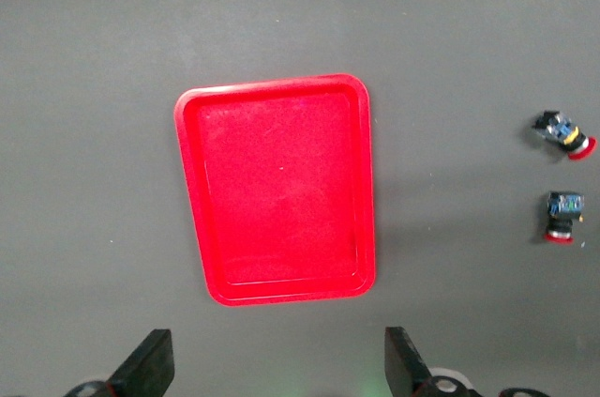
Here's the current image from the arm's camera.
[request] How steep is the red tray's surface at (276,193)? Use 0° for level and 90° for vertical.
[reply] 0°
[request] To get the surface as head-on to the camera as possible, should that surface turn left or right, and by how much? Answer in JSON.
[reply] {"turn": "right", "degrees": 4}
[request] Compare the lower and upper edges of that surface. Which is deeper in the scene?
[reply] the lower edge
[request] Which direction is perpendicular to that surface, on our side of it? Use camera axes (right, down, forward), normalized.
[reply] (-0.01, 0.27, -0.96)
